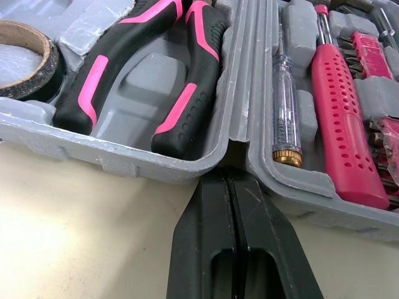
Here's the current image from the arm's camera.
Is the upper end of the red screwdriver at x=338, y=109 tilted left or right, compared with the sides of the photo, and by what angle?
11° left
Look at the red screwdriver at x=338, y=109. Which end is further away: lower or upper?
upper
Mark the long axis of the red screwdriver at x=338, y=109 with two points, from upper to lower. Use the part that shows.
x=316, y=5 and x=358, y=210
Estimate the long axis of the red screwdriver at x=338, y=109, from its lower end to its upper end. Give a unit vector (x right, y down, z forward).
x=0.16, y=-0.82, z=0.54
